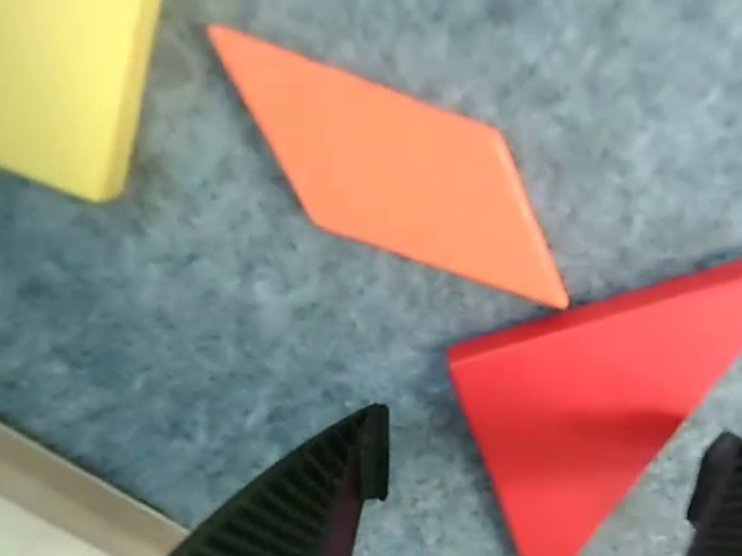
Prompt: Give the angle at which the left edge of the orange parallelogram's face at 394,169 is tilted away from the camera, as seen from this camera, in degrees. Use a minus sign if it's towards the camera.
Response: 4

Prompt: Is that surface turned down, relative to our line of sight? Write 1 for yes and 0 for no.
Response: 1

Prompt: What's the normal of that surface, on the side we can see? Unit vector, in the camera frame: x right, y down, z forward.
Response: x=-0.10, y=0.35, z=-0.93

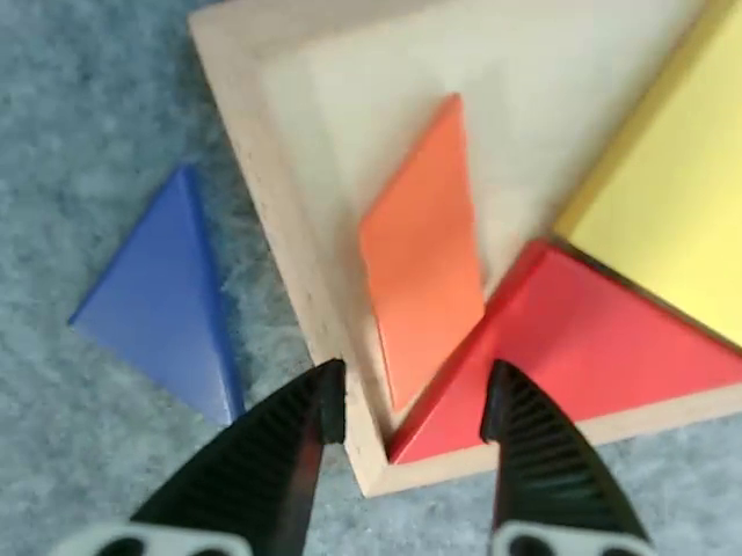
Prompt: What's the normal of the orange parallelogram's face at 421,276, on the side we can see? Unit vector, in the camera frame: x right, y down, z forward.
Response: x=0.05, y=0.32, z=-0.94

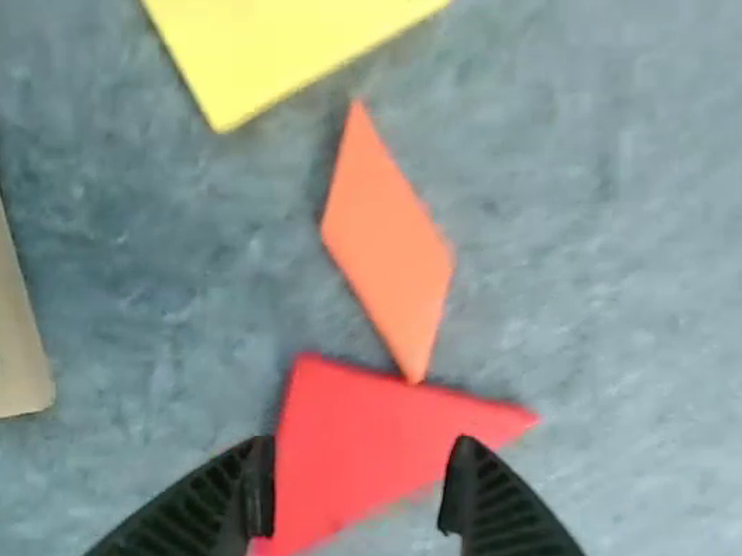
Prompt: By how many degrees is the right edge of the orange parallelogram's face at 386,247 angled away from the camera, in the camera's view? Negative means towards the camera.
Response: 5

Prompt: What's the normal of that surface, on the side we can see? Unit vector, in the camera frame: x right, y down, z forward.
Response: x=0.06, y=0.07, z=-1.00

